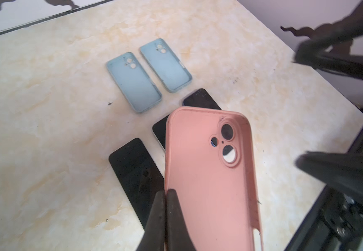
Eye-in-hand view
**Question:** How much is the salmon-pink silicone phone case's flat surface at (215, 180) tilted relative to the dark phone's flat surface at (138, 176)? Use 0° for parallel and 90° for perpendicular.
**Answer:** 13 deg.

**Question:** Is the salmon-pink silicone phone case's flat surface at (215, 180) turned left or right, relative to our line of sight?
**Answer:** Right.

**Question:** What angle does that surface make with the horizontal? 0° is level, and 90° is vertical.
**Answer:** 15 deg.

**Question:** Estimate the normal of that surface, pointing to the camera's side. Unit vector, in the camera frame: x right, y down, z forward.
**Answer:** x=0.42, y=-0.16, z=-0.89

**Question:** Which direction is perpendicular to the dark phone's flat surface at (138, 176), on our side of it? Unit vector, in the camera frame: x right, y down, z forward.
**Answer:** x=0.26, y=-0.33, z=-0.91

